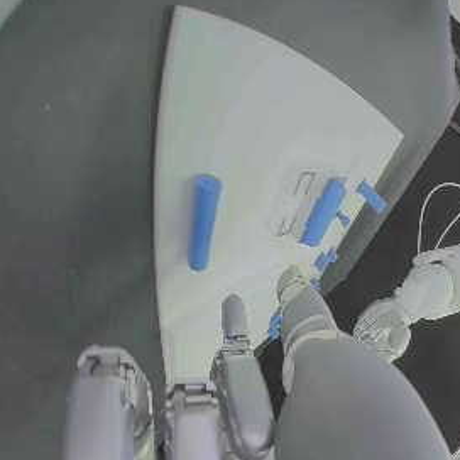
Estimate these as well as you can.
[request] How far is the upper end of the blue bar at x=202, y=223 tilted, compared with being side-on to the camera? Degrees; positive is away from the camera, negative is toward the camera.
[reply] -33
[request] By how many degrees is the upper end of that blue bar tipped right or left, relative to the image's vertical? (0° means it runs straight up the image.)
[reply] Right by 8 degrees
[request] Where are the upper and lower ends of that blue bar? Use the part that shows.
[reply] x=210, y=175 and x=197, y=270
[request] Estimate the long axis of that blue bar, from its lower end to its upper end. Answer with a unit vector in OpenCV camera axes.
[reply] x=0.21, y=-0.82, z=-0.54
